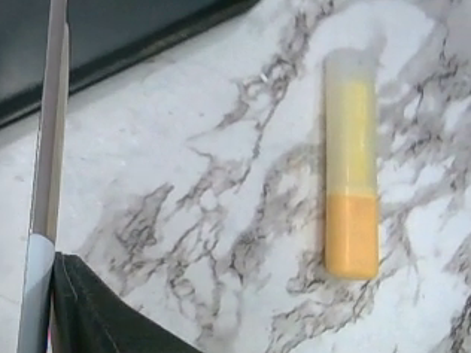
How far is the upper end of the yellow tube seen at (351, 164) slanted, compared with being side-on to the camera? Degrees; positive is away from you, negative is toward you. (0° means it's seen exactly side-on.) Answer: 16
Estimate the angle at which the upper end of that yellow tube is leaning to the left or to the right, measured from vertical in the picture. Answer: 0 degrees.
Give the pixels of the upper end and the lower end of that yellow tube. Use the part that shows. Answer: (350, 48) and (352, 278)
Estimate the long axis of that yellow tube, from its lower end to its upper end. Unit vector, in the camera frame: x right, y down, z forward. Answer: [0.03, -0.97, 0.25]
